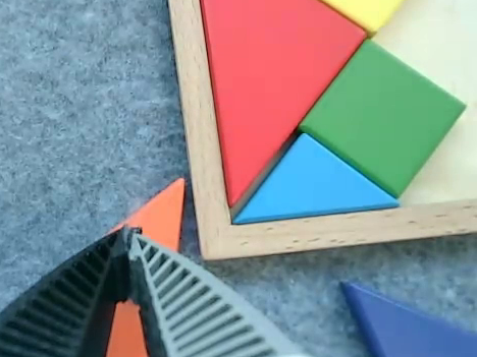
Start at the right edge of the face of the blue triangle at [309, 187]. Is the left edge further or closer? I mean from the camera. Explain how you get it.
Normal (right, down, forward): x=0.13, y=-0.16, z=-0.98
Result: Closer
